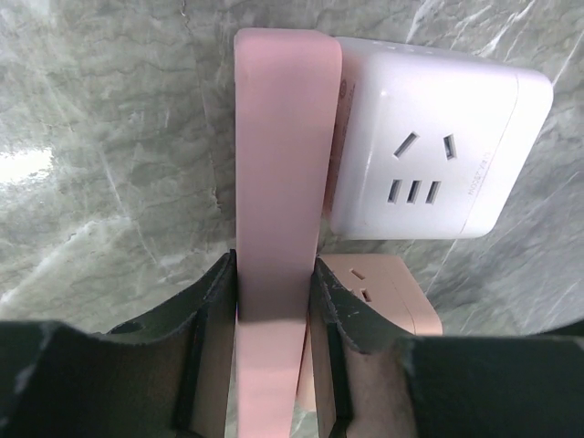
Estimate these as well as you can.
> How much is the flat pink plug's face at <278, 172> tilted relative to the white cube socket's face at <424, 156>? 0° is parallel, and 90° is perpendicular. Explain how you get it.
Normal (right, down, forward): [0.11, 0.47, -0.87]
Other normal: [0.16, 0.48, -0.86]
Result: 3°
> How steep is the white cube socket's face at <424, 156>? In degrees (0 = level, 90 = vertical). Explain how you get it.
Normal (right, down, forward): [0.16, 0.48, -0.86]
Up: [0.39, 0.51, -0.77]
Result: 14°
